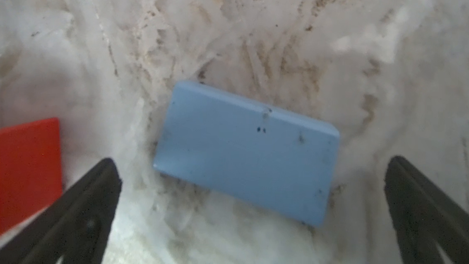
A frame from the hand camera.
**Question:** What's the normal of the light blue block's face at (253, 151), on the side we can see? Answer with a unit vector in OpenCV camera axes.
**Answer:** x=-0.13, y=0.21, z=-0.97

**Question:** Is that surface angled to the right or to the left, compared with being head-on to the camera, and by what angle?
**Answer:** 4° to the left

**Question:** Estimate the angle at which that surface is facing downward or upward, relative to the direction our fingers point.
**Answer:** 36° upward

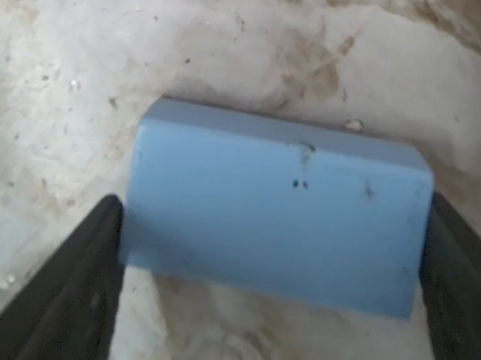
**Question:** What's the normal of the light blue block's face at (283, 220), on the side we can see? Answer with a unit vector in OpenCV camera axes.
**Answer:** x=-0.08, y=0.36, z=-0.93

